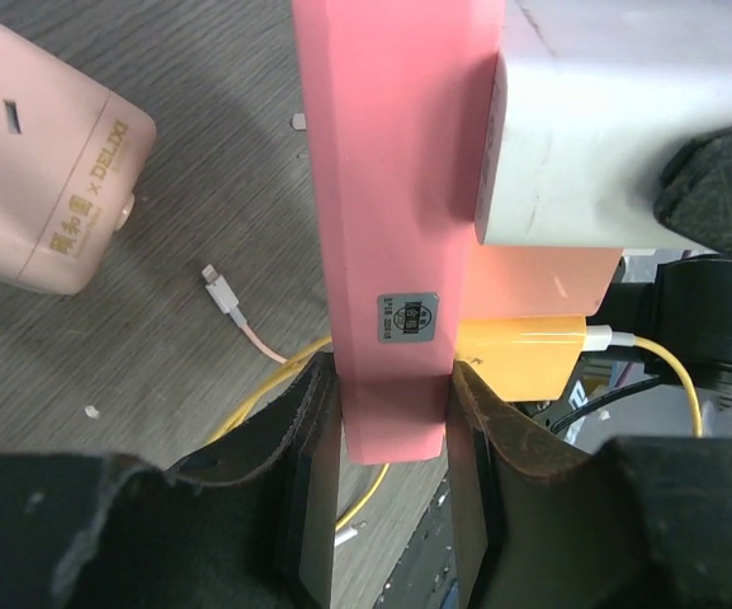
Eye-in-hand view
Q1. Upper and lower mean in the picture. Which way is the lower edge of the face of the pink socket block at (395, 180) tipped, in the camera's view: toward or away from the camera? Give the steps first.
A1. Normal (right, down, forward): (0.00, 0.71, -0.70)
Result: away

